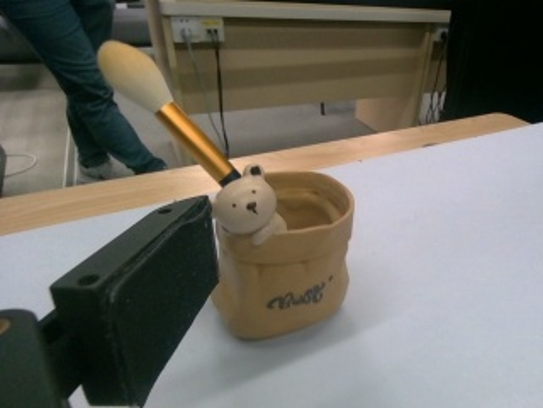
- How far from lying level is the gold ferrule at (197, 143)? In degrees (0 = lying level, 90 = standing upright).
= 48°
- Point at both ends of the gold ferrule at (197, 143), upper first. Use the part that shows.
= (164, 107) and (227, 176)
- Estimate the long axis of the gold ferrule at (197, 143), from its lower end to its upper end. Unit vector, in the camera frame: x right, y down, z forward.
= x=-0.65, y=-0.74, z=-0.17
